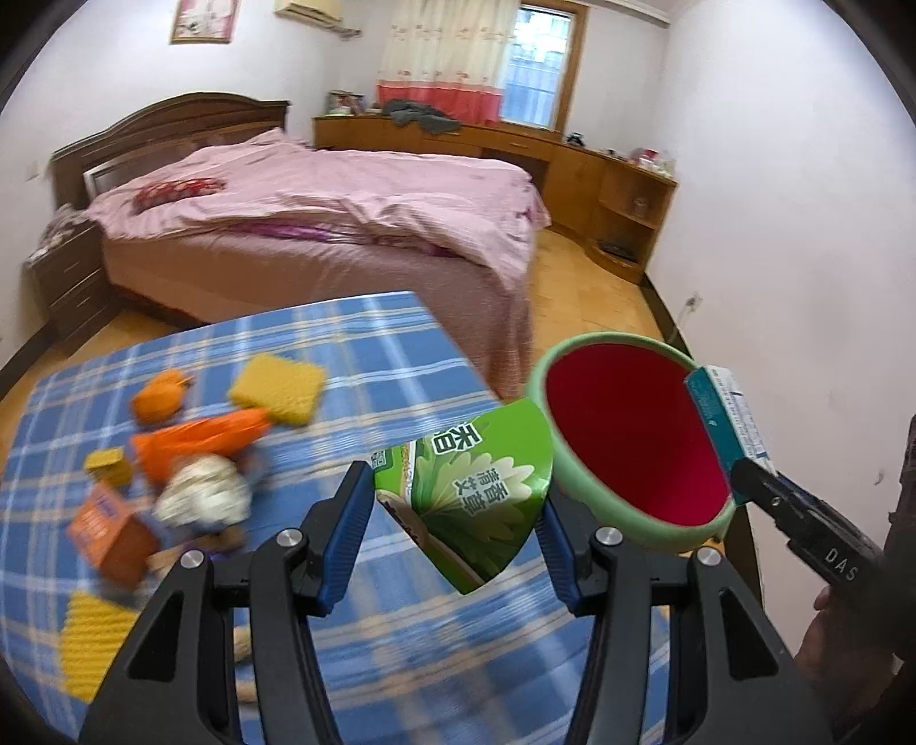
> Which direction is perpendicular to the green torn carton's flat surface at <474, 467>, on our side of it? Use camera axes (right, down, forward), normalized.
[-0.25, -0.70, -0.67]
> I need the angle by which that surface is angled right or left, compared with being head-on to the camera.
14 deg left
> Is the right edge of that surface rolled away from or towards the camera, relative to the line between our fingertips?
Towards
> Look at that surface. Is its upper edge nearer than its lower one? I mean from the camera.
No
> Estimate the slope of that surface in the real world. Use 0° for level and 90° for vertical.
22 deg
